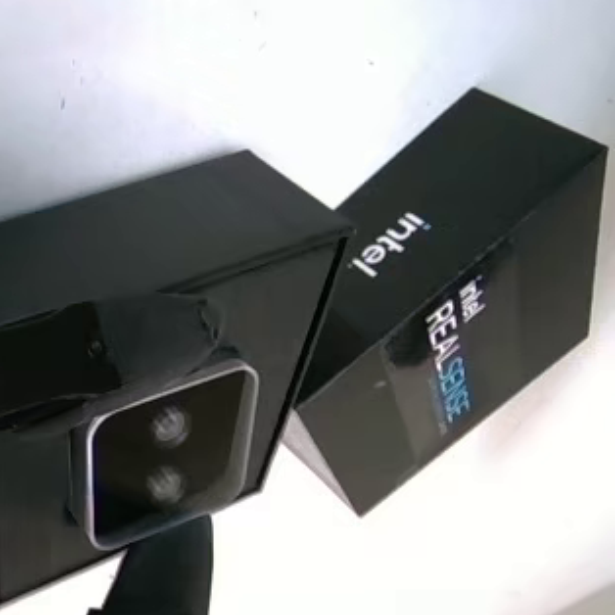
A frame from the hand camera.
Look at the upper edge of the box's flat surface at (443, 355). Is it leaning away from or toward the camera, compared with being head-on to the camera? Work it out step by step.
Normal (right, down, forward): (0.66, 0.53, -0.54)
Result: toward
